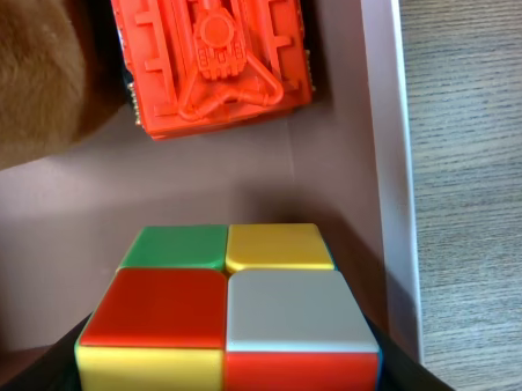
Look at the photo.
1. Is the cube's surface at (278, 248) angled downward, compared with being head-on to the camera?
No
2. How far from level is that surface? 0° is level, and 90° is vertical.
77 deg
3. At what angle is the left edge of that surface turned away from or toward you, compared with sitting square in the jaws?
0 deg
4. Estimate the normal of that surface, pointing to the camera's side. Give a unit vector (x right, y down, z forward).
[0.04, -0.92, -0.38]
